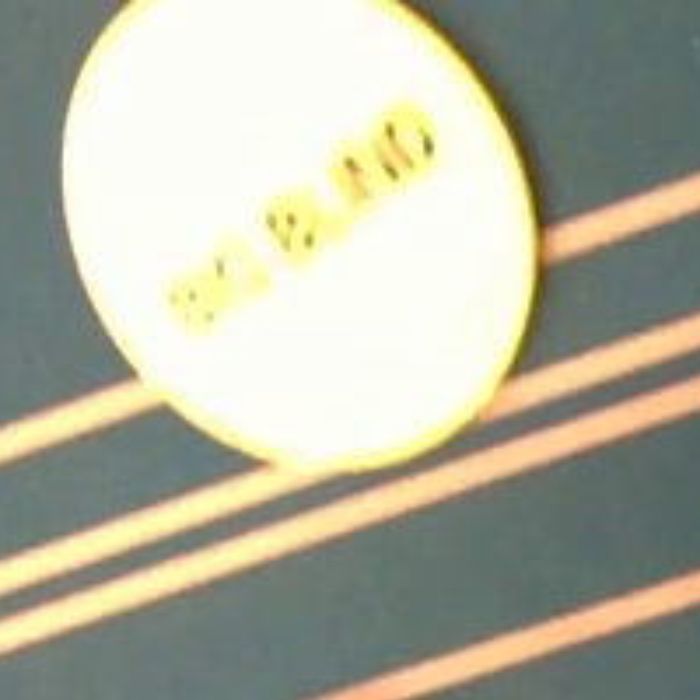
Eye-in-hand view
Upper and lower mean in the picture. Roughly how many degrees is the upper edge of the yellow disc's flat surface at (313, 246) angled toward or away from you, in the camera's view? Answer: 5° toward me.
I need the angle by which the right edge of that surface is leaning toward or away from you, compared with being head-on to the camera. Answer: 20° toward me.
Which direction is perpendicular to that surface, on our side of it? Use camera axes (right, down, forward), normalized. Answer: x=-0.33, y=0.13, z=-0.94
